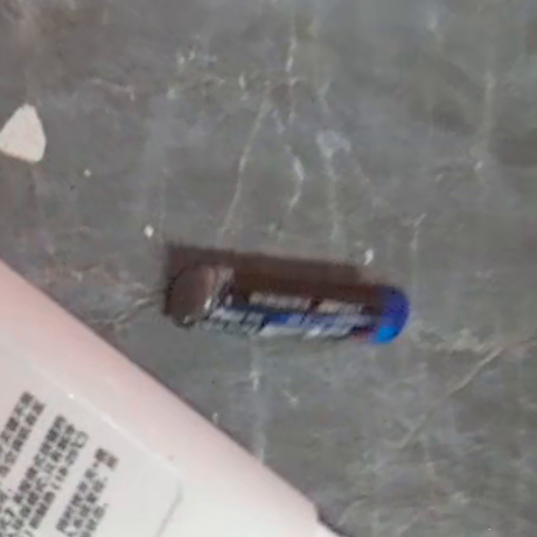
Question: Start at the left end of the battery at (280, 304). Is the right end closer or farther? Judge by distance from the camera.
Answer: farther

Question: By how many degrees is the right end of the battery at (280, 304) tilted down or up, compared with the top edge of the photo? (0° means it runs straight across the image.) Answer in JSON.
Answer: {"direction": "down", "degrees": 8}

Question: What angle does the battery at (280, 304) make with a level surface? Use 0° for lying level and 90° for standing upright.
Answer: 1°

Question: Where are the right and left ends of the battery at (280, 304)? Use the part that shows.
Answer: (406, 322) and (169, 288)

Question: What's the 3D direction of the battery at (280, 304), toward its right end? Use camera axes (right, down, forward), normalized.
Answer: x=0.74, y=0.16, z=0.65

